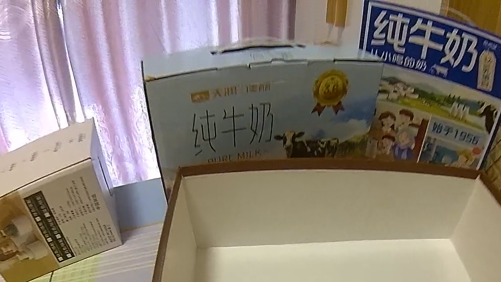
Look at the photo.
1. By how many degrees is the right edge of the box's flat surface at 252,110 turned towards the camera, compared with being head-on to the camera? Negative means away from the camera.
-20
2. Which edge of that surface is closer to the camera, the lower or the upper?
the upper edge
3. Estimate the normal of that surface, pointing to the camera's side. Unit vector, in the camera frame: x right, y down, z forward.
(0.31, 0.43, -0.85)
